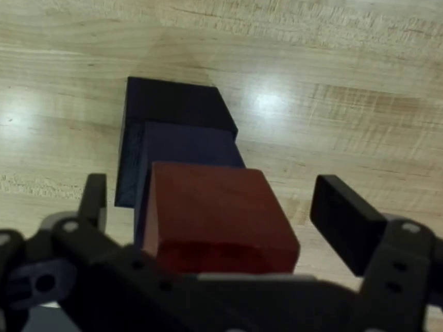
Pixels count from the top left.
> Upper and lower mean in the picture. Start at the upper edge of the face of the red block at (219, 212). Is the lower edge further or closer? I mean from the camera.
closer
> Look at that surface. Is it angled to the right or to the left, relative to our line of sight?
right
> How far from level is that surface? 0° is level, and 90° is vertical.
90 degrees
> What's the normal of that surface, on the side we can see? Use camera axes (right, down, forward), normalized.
x=0.19, y=-0.83, z=-0.52
